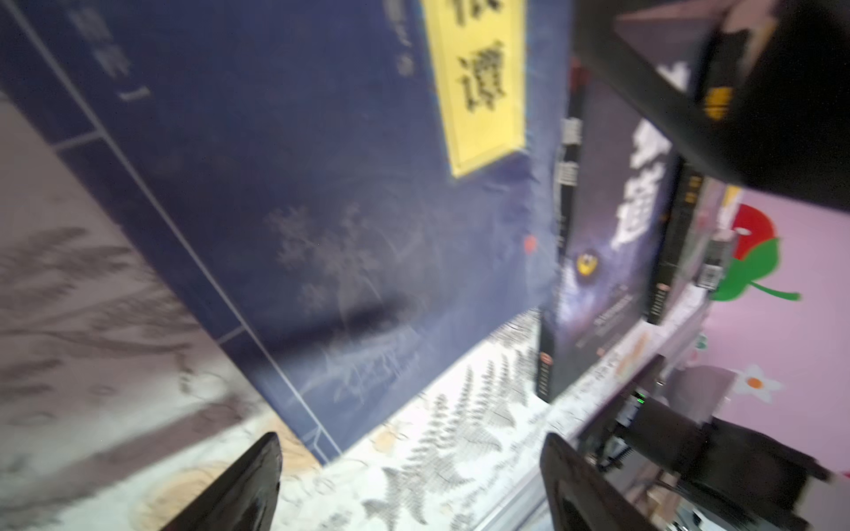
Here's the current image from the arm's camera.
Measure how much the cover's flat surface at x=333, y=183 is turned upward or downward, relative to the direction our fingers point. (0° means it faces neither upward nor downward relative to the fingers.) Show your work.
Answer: Normal (right, down, forward): (0.52, 0.38, -0.76)
Fingers: (-0.03, -0.42, 0.91)
Result: 1 degree downward
